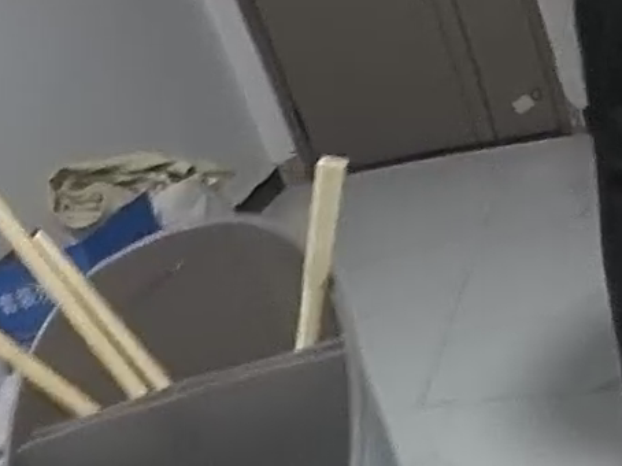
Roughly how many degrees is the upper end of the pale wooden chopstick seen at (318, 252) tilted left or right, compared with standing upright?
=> 25° right
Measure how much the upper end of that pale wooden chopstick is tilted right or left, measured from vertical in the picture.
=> 8° right
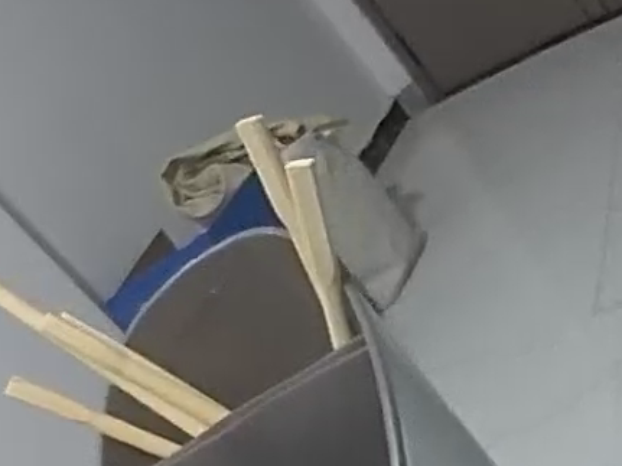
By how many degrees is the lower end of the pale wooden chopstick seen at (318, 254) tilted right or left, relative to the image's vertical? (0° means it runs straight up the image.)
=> 15° right
